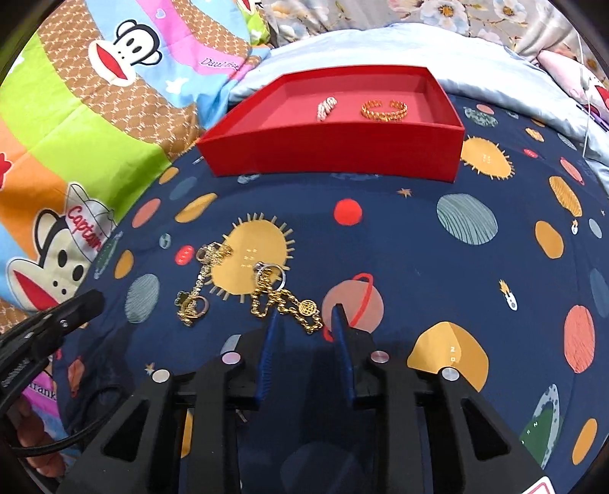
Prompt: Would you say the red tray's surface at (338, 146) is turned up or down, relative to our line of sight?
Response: Down.

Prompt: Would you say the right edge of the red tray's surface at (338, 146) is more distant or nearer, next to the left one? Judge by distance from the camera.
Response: Nearer.

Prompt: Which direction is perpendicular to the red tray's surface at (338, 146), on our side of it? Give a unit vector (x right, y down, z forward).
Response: [-0.30, 0.81, -0.50]

